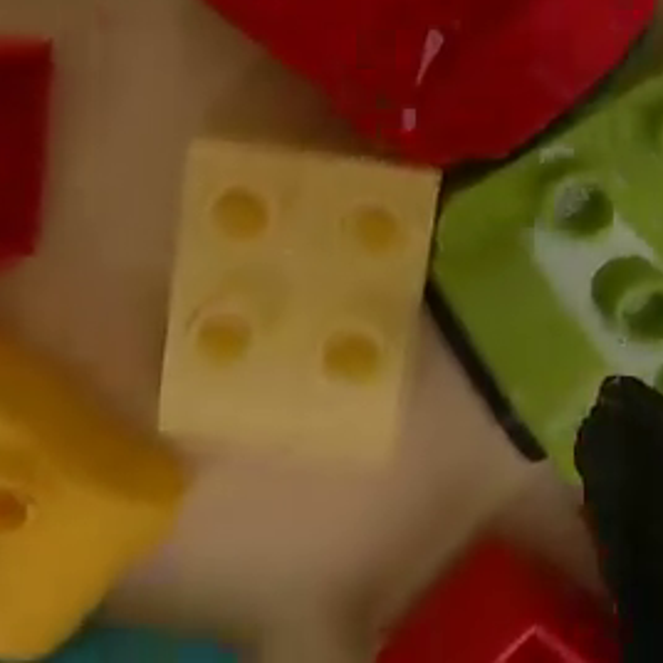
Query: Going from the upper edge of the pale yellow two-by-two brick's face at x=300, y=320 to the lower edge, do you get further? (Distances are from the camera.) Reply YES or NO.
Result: YES
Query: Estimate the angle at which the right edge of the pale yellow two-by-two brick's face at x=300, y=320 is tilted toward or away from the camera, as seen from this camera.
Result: 0 degrees
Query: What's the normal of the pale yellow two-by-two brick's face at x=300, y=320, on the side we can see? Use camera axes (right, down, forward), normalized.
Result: (0.02, 0.34, -0.94)
